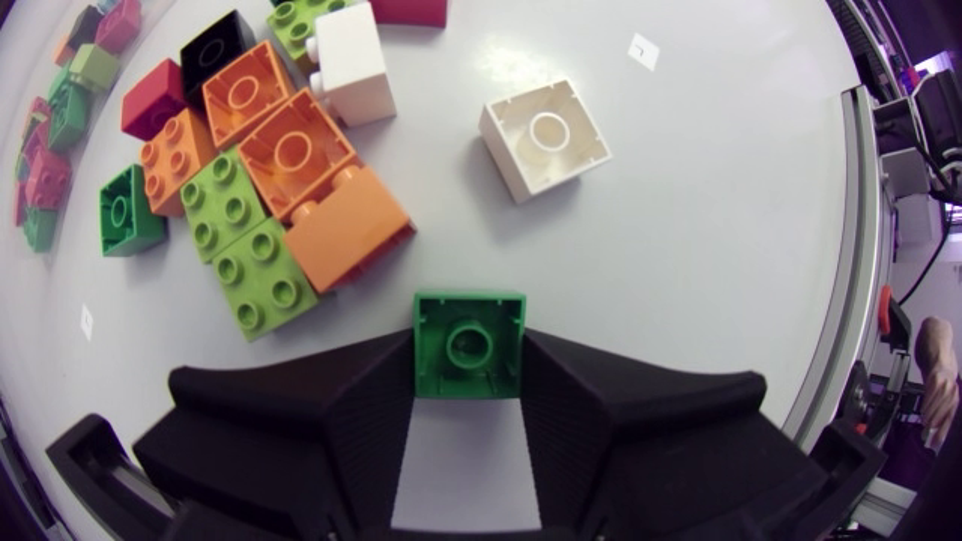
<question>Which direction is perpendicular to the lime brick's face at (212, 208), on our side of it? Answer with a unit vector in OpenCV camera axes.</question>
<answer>[0.12, 0.06, -0.99]</answer>
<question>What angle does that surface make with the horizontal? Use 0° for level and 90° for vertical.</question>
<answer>1°</answer>
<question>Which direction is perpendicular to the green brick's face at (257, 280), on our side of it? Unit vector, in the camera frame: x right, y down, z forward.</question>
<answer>[0.13, 0.04, -0.99]</answer>
